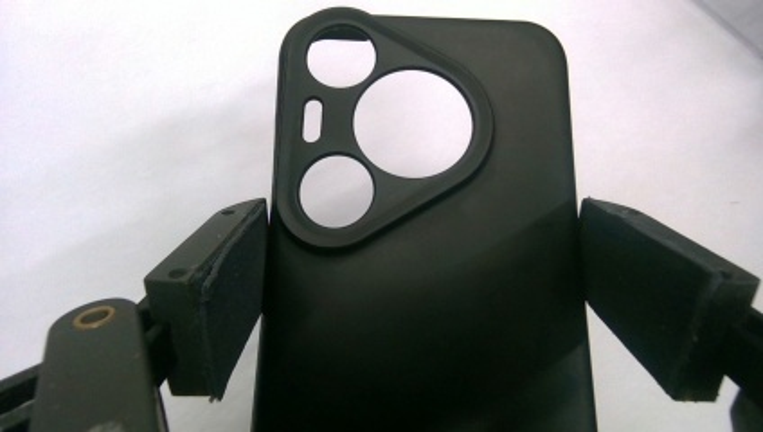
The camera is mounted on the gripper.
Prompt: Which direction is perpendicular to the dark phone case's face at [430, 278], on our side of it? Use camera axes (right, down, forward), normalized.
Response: x=-0.05, y=-0.19, z=-0.98

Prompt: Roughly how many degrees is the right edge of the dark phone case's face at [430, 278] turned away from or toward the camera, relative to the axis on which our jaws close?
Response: 3° toward the camera

